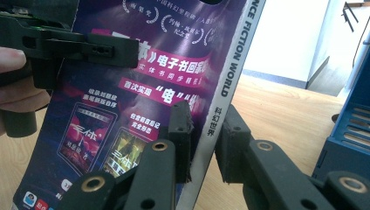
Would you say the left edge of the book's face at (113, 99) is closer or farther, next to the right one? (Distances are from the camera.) farther
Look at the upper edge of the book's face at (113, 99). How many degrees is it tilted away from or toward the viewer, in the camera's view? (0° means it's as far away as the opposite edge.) 0°
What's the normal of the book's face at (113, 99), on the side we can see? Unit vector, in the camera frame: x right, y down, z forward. x=-0.10, y=0.03, z=-1.00
